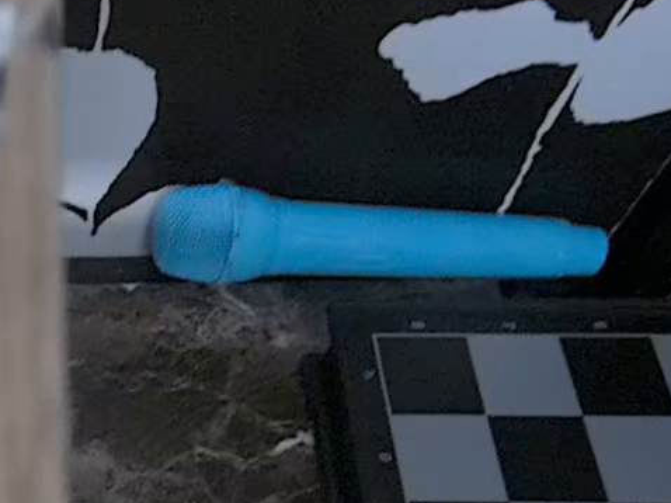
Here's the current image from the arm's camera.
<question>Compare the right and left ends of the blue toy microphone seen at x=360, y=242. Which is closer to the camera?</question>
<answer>Left.</answer>
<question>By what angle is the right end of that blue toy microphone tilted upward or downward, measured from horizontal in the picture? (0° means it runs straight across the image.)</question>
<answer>2 degrees down.</answer>
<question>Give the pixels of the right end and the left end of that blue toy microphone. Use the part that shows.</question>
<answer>x=606, y=251 and x=151, y=234</answer>
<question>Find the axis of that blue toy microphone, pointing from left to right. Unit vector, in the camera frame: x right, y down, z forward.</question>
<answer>[0.89, 0.07, 0.44]</answer>
